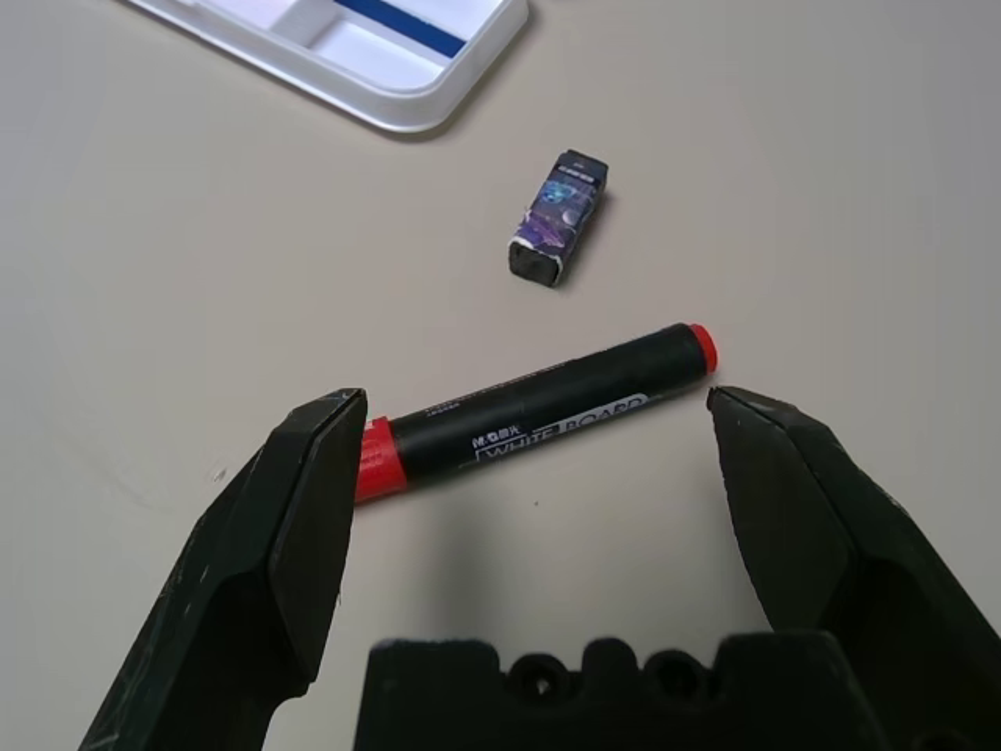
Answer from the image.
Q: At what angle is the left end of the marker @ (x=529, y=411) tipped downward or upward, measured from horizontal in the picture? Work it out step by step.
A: Ends: left (x=347, y=475); right (x=714, y=345)
Result: Downward by 19°.
